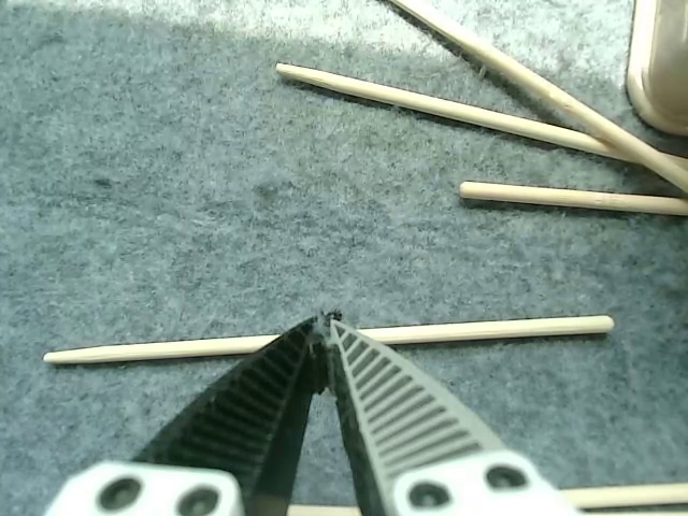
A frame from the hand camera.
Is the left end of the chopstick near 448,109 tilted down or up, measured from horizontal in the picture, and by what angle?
14° up

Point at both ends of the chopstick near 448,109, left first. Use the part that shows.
276,67 and 637,155

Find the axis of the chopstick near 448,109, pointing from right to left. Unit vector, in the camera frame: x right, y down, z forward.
(-0.95, -0.28, 0.13)

